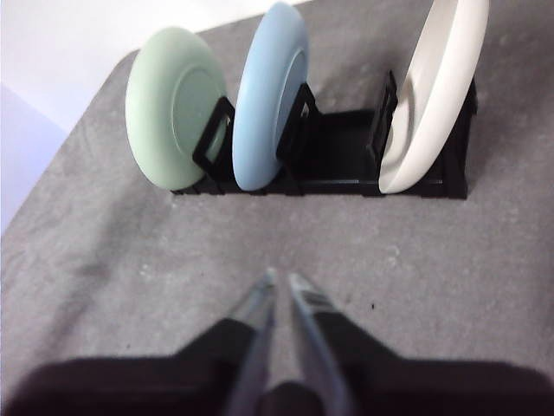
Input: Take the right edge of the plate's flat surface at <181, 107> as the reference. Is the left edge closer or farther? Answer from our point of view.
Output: Closer
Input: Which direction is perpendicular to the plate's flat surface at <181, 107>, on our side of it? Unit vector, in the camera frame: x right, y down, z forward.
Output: (0.92, 0.13, -0.37)
